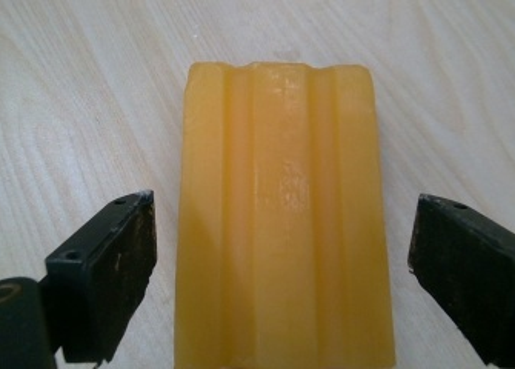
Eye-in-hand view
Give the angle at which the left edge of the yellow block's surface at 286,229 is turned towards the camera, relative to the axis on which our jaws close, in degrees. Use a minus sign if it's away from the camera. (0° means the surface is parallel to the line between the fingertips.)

2

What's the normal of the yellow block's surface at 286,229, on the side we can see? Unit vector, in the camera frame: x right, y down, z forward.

(0.07, -0.21, -0.98)

